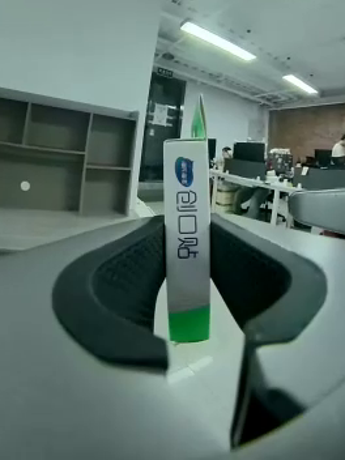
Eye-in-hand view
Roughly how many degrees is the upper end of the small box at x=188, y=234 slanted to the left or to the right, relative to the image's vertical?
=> 1° to the left.
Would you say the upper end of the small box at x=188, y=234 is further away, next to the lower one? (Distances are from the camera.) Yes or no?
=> No.
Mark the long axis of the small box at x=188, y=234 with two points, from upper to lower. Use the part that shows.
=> x=187, y=139 and x=189, y=341
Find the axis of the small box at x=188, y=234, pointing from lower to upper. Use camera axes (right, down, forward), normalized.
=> x=-0.02, y=-0.94, z=-0.33
